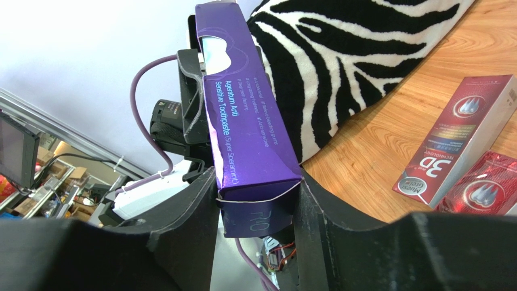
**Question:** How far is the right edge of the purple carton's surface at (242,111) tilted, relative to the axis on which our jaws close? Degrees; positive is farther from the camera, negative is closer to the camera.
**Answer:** 1

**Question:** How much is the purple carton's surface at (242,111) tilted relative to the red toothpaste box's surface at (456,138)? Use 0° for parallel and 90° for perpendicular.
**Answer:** 51°

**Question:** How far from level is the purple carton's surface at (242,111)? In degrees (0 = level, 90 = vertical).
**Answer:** 50°

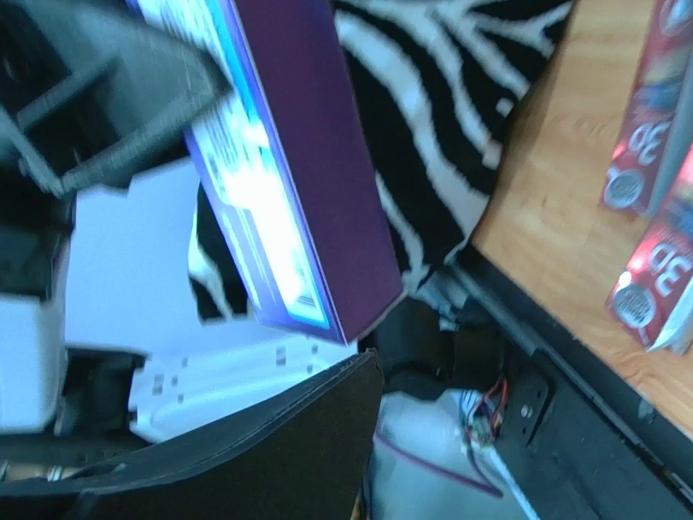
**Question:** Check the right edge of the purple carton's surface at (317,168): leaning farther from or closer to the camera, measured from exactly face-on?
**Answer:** farther from the camera

